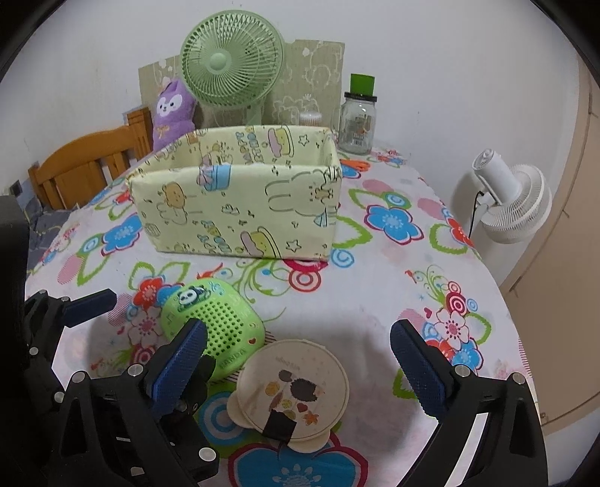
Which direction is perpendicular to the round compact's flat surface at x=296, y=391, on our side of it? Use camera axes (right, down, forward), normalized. (0.01, -0.76, -0.65)
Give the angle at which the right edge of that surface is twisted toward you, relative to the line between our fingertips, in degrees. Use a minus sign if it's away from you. 0
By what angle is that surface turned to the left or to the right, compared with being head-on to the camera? 0°
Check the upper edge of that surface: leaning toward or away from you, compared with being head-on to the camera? Away from me
